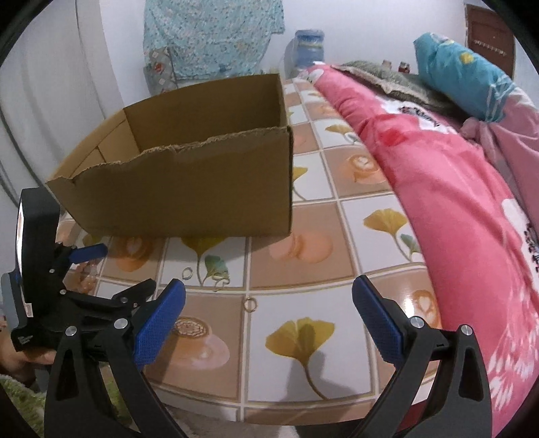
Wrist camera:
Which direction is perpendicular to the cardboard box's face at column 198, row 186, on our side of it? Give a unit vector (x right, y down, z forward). (-0.01, 0.78, -0.62)
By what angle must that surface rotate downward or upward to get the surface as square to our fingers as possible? turn it 38° upward
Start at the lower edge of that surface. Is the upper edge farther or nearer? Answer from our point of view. nearer
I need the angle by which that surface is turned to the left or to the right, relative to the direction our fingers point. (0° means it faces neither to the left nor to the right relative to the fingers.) 1° to the left
